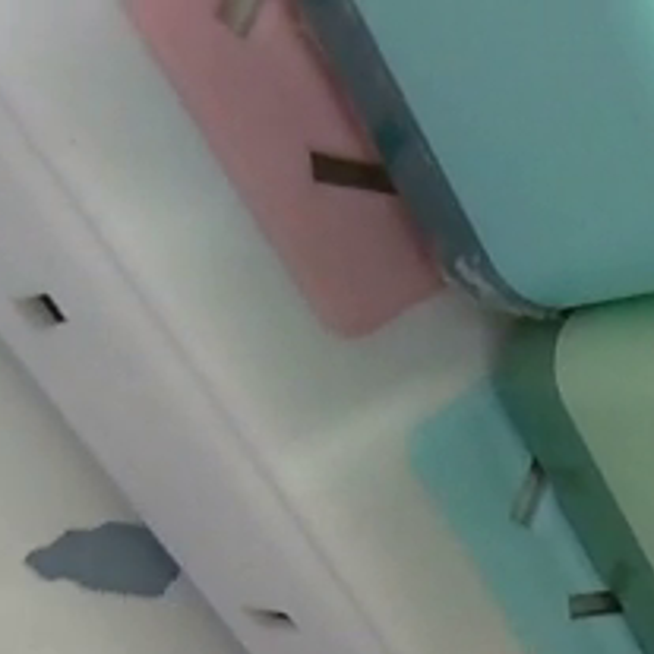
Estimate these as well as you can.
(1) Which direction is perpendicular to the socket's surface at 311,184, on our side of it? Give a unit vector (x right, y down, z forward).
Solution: (0.38, -0.11, -0.92)
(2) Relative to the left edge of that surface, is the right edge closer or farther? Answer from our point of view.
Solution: Farther
